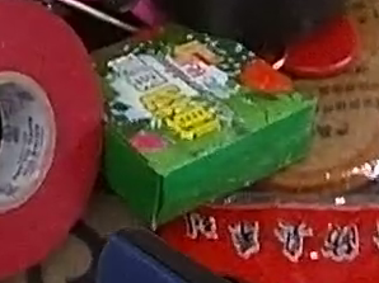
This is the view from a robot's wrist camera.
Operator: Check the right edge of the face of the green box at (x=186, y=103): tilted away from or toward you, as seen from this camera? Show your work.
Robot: Normal (right, down, forward): [0.11, -0.78, -0.62]
Result: away
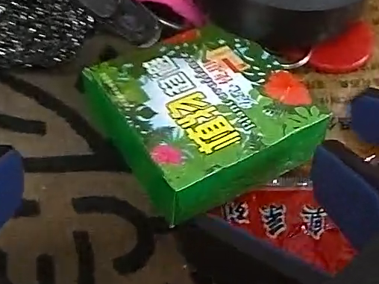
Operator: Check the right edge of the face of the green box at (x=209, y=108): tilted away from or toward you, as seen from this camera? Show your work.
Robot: Normal (right, down, forward): [0.08, -0.62, -0.78]
Result: away
